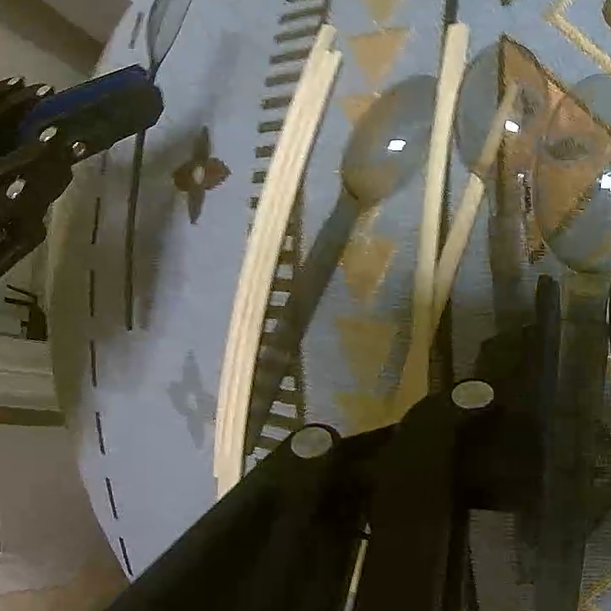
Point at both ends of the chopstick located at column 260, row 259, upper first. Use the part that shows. column 339, row 29 and column 225, row 498
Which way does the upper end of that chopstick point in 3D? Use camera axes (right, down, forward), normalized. [0.25, -0.95, -0.17]
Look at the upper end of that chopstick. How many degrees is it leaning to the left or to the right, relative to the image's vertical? Right by 14°
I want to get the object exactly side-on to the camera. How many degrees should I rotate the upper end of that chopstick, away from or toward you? Turn it away from me by 8°
